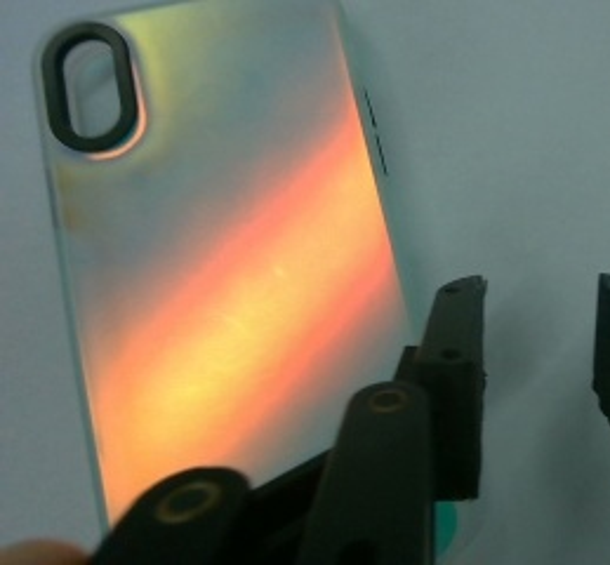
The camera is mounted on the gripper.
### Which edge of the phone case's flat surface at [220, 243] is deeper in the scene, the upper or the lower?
Upper.

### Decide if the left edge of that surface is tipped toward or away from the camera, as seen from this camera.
Away.

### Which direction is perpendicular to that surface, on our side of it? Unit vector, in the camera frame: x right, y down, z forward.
x=-0.25, y=-0.14, z=-0.96

